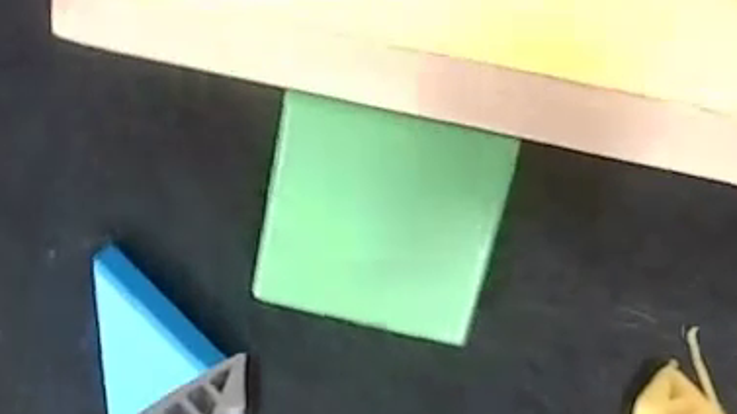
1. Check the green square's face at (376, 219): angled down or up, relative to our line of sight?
down
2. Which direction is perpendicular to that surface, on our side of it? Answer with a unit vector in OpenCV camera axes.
(-0.10, 0.34, -0.93)
